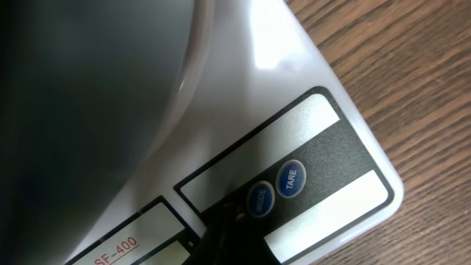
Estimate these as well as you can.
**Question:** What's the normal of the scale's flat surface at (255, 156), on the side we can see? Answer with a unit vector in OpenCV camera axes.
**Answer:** [-0.03, 0.22, -0.97]

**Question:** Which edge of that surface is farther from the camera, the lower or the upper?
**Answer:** lower

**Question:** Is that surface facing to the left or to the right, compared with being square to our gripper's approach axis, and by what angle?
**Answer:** 1 deg left

